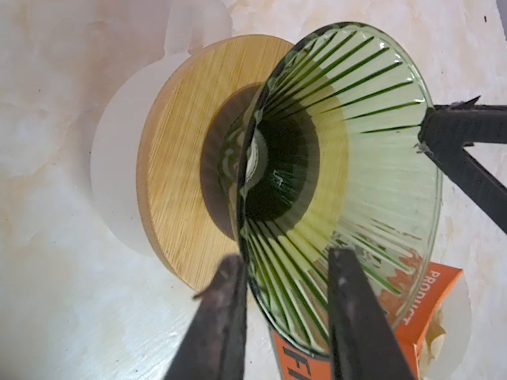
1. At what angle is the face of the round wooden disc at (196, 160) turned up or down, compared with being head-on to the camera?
6 degrees down
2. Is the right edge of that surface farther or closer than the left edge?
farther
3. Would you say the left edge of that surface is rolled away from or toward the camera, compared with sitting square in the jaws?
toward
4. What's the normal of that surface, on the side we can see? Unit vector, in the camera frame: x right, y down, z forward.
(0.53, 0.14, -0.83)
